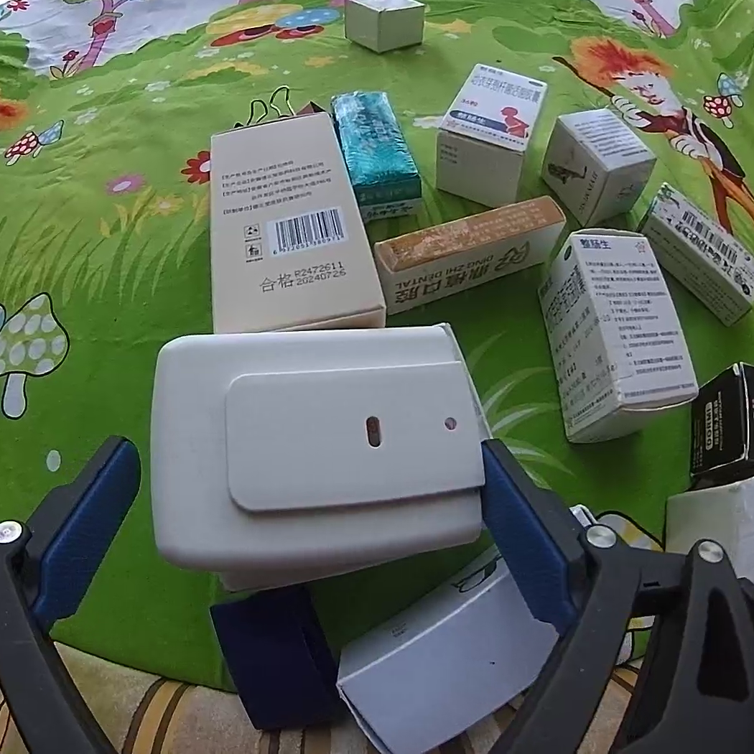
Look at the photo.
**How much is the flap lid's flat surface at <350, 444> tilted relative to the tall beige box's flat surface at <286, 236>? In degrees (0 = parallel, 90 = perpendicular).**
13 deg

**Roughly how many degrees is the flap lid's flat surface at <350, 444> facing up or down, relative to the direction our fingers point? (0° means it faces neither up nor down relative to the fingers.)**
45 deg up

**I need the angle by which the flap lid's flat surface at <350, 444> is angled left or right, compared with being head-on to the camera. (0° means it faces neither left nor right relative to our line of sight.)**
10 deg right

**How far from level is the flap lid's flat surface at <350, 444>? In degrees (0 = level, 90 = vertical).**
12 deg

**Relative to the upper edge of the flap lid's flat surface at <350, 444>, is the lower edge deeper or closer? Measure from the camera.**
Closer

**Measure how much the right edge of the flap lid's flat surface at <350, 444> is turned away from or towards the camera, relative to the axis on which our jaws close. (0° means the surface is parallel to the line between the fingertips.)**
3 deg away

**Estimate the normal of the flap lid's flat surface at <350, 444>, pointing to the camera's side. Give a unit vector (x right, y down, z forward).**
(0.22, -0.38, -0.90)

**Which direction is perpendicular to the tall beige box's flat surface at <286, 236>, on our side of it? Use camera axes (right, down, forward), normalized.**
(0.00, -0.33, -0.94)

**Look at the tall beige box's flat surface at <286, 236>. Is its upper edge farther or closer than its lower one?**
Farther

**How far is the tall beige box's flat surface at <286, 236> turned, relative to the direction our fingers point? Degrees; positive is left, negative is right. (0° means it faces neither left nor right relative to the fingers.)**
13

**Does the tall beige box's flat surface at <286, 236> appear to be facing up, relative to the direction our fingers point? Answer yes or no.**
Yes

